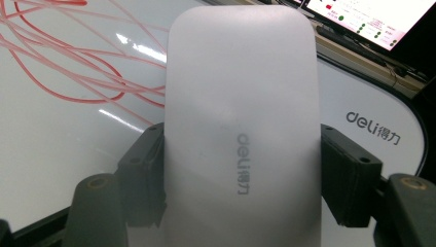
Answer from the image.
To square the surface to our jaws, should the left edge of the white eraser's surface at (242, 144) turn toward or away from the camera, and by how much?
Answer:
turn it toward the camera by 1°
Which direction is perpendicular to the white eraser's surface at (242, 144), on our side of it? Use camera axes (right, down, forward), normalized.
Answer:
[-0.01, -0.06, -1.00]
